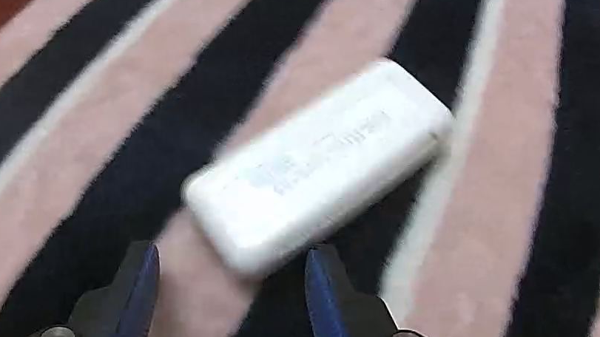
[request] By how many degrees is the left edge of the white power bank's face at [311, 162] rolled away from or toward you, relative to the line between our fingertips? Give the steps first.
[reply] Normal (right, down, forward): x=-0.02, y=-0.47, z=-0.88
Line between the fingertips: x=0.99, y=0.00, z=0.16
Result: away by 10 deg
